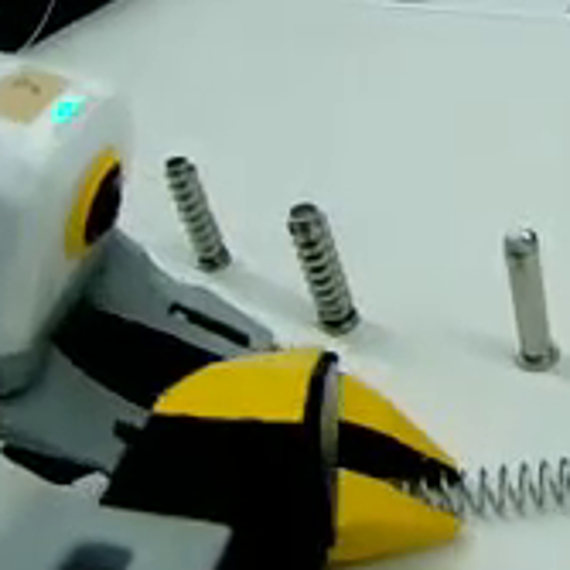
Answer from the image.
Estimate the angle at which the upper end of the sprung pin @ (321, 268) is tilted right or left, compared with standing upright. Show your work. Ends: upper (299, 202); lower (345, 333)
Axis, lower to upper (right, down, forward): x=-0.27, y=-0.74, z=-0.62
Up: x=-0.27, y=-0.74, z=-0.62
Result: 0°.
